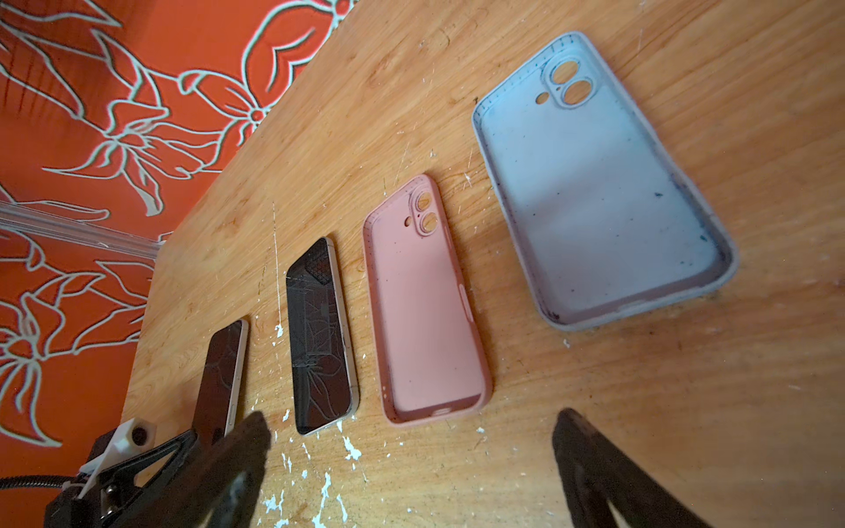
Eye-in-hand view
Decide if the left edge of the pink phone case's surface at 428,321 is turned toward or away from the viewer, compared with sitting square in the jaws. Away from the viewer
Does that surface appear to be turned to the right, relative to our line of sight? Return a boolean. False
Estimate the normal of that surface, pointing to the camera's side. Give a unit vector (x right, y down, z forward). (-0.59, -0.24, -0.77)
